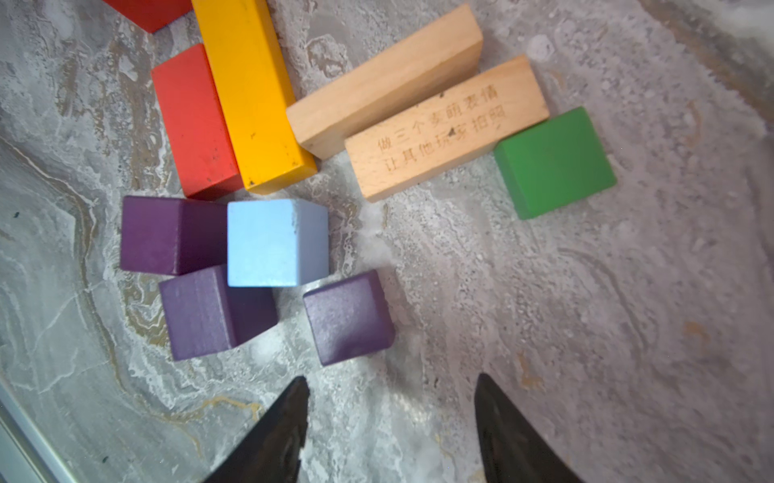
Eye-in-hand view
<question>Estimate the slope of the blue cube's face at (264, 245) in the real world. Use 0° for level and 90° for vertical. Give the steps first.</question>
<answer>Normal (right, down, forward): x=-0.17, y=0.01, z=-0.98
Up: x=-0.17, y=0.01, z=-0.99
Result: 0 degrees.</answer>
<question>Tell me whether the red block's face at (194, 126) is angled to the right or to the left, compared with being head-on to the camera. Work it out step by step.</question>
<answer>Normal (right, down, forward): x=-0.18, y=0.01, z=-0.98
Result: Left.</answer>
